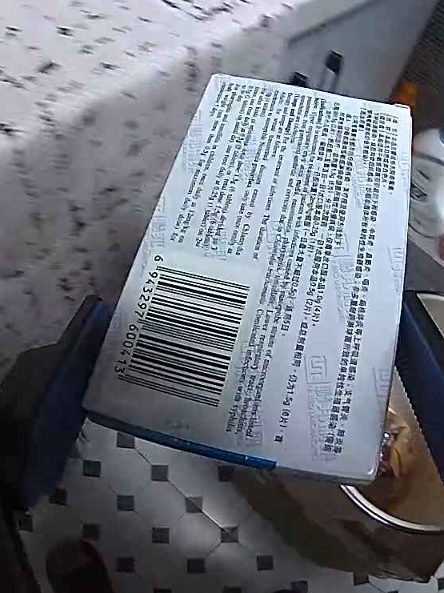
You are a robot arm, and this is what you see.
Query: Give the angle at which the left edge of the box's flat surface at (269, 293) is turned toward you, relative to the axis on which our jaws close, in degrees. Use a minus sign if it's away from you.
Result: 1
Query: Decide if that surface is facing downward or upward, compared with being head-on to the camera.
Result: up
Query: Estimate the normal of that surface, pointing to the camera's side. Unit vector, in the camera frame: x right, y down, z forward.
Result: (-0.01, -0.37, -0.93)
